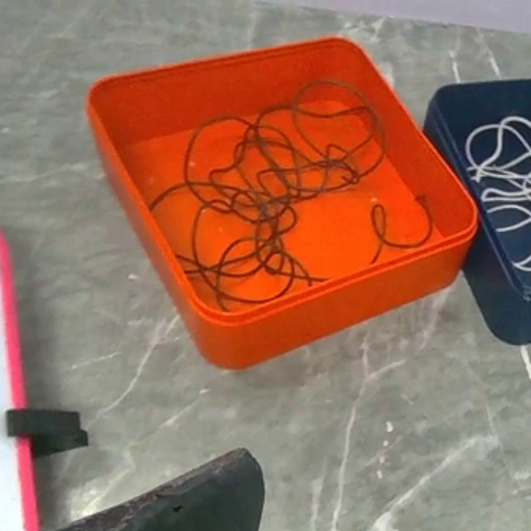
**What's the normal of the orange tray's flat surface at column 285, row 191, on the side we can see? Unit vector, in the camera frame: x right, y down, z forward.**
(0.02, -0.58, -0.82)

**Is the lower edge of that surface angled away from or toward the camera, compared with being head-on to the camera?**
toward

